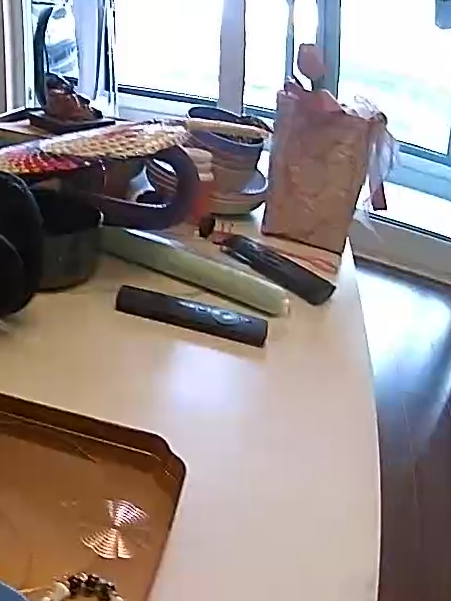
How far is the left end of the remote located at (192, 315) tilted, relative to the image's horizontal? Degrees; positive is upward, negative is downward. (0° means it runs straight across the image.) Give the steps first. Ends: left (117, 295); right (267, 335)
Result: 15
